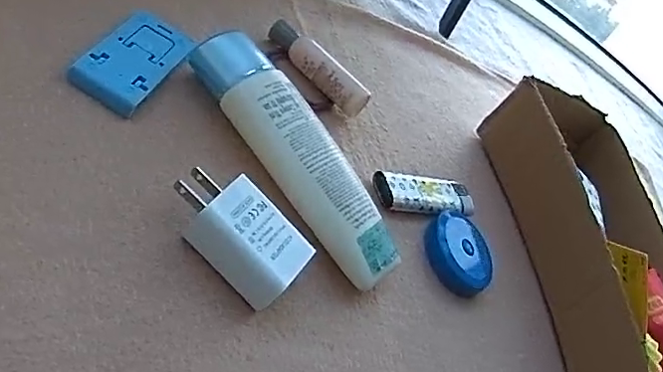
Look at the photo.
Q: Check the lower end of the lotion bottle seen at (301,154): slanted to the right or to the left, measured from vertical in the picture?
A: to the right
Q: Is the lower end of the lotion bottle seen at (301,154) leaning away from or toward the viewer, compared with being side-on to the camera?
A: toward the viewer
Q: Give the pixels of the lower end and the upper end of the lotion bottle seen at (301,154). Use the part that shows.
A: (384,278) and (208,37)
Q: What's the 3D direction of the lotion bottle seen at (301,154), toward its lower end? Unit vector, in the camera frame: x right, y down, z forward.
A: [0.58, 0.81, -0.10]
